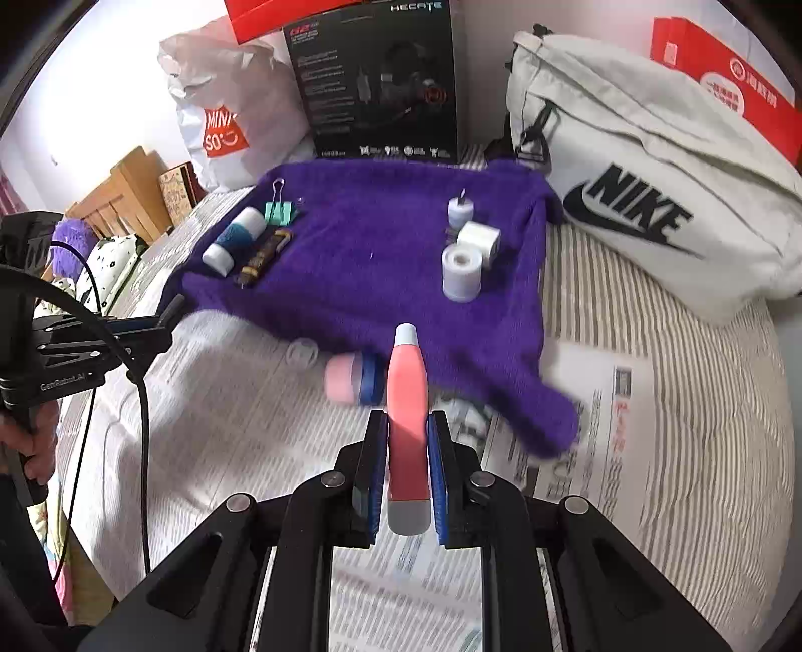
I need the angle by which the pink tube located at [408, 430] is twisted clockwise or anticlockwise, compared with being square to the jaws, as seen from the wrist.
2° anticlockwise

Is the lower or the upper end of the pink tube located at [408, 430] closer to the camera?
the lower end

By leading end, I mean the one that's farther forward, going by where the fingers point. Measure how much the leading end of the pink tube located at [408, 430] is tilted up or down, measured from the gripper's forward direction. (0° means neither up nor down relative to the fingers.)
49° up

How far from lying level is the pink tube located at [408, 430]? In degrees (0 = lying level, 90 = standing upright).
5°

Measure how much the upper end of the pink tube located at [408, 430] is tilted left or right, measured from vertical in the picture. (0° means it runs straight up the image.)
2° left

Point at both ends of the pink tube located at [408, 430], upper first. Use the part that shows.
[405, 324] and [411, 535]

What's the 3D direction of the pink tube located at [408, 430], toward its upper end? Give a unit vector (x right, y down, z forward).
x=-0.02, y=-0.88, z=0.48

